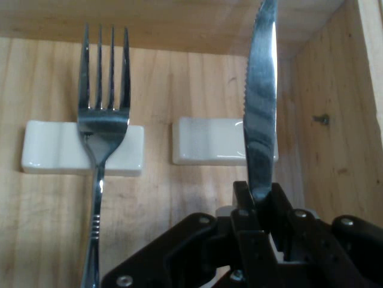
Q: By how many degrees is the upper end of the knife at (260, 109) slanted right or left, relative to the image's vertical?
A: right by 1°
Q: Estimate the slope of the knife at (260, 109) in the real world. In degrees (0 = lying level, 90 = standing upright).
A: 30°
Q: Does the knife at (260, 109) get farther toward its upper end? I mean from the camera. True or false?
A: false
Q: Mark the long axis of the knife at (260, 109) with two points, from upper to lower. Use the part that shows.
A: (263, 0) and (258, 212)
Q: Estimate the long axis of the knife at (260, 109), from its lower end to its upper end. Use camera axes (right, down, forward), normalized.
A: (-0.02, -0.97, -0.23)
